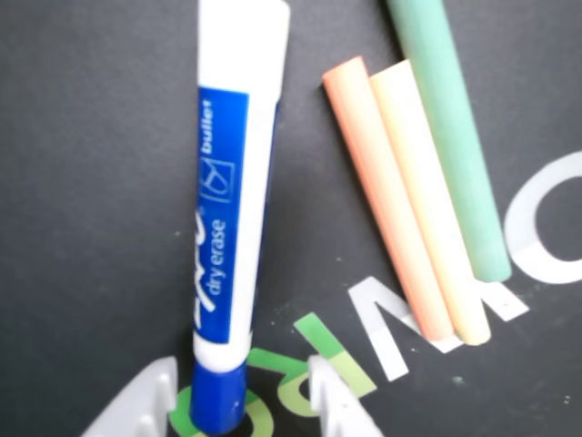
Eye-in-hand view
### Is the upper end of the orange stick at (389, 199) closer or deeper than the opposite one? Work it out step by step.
Ends: upper (341, 64); lower (440, 339)
Axis, lower to upper (right, down, forward): [-0.41, -0.86, -0.31]
Result: closer

